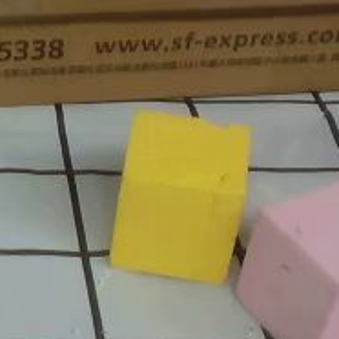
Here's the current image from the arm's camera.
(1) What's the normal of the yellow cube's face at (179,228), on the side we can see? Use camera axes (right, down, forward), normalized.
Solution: x=-0.10, y=0.58, z=-0.81
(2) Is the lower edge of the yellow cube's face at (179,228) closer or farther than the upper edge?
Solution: farther
